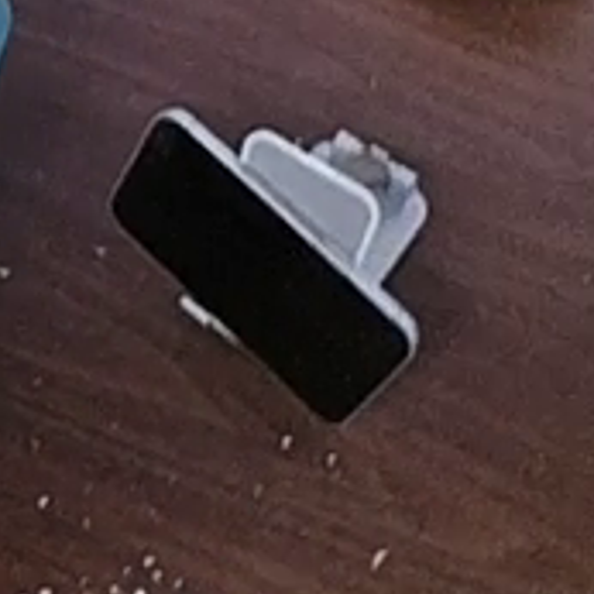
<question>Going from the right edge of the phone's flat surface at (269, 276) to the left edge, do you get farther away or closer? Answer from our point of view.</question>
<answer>farther away</answer>
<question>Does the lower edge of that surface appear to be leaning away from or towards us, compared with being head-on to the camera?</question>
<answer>away</answer>
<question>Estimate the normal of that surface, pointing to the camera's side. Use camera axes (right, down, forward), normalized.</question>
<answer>x=-0.50, y=0.47, z=-0.73</answer>
